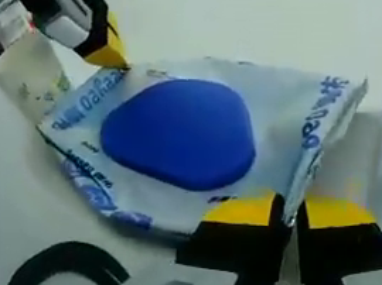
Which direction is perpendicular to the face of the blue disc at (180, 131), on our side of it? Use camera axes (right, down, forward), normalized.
[-0.43, -0.55, -0.72]
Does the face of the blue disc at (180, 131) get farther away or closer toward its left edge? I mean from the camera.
farther away
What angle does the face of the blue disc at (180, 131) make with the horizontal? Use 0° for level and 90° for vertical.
5 deg
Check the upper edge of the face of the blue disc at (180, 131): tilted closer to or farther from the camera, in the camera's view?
farther
